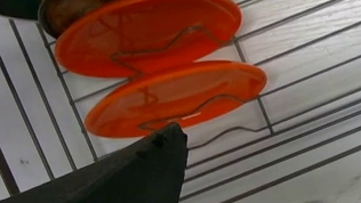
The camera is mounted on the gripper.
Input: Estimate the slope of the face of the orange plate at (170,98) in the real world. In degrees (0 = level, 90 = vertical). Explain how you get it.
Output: Normal (right, down, forward): [0.25, 0.90, -0.35]
Up: [-0.27, 0.14, -0.95]
Result: 67 degrees
